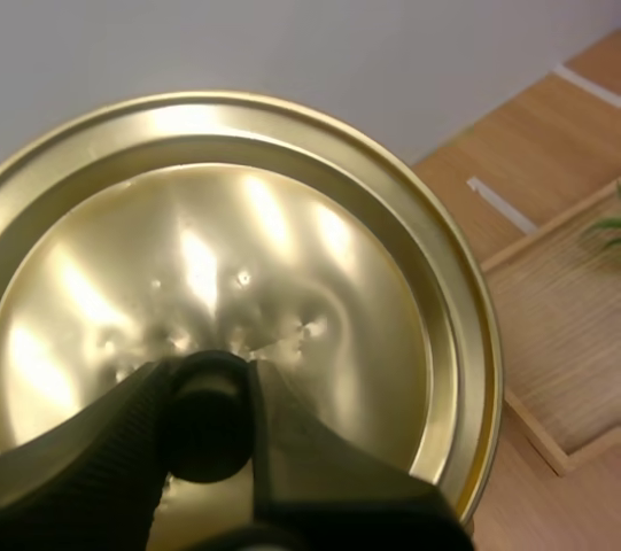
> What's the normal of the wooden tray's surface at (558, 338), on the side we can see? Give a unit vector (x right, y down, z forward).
[-0.22, -0.46, -0.86]
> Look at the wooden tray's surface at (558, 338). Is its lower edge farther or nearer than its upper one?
nearer
